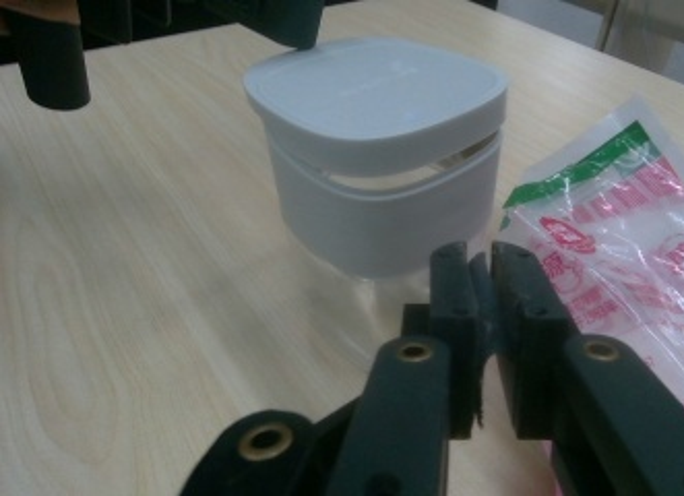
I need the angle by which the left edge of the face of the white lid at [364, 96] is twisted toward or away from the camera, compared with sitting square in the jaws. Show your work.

Normal (right, down, forward): x=-0.13, y=-0.72, z=-0.68
Line between the fingertips: x=0.98, y=0.01, z=-0.20
Result: Toward by 1 degree.

